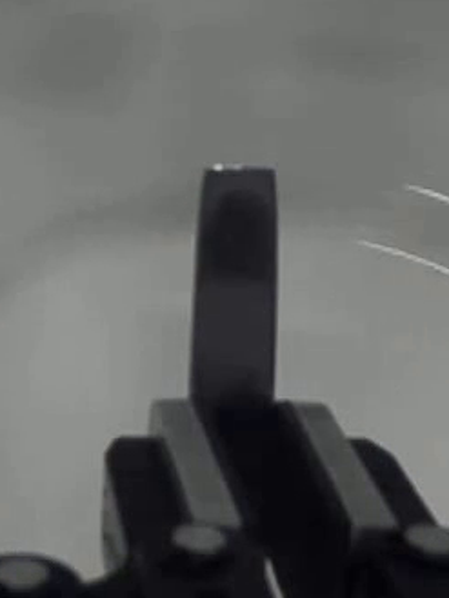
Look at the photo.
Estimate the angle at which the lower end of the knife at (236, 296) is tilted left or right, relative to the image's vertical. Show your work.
Ends: lower (231, 425); upper (240, 167)
Result: 2° left.
